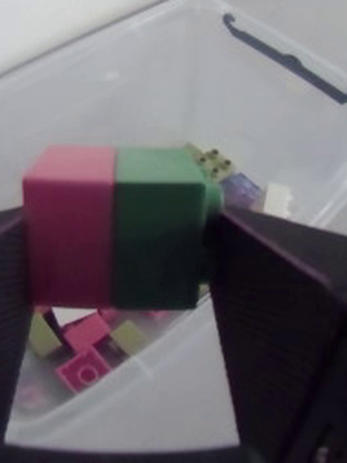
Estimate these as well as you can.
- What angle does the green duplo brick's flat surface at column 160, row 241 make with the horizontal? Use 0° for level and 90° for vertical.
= 52°
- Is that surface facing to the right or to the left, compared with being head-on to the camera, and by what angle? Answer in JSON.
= {"direction": "right", "degrees": 4}
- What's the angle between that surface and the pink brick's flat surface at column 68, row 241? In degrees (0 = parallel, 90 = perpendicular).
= 2°
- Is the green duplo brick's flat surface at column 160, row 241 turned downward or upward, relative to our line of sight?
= down
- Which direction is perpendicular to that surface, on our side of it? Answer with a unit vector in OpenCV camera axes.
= x=0.09, y=0.40, z=-0.91
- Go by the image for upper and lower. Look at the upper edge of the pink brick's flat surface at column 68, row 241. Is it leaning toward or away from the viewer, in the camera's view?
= toward
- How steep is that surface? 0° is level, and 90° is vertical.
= 52°
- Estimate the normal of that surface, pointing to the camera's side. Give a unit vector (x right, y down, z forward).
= x=0.12, y=0.40, z=-0.91
